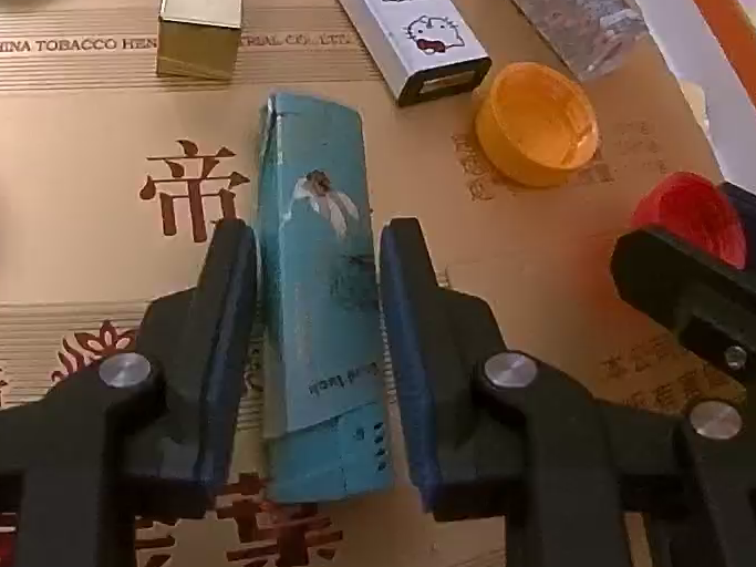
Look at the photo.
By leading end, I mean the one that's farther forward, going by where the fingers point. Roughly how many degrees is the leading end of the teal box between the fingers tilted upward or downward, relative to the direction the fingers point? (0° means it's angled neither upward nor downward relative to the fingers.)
Up by 38°.
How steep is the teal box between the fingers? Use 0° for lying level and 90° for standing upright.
2°.
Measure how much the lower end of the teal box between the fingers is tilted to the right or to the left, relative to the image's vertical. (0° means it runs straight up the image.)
Right by 3°.
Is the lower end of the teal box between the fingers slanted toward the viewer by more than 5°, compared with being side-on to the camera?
Yes.
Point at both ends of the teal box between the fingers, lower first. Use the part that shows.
(332, 500) and (311, 90)
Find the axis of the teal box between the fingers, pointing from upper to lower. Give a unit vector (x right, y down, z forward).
(0.09, 0.95, -0.31)
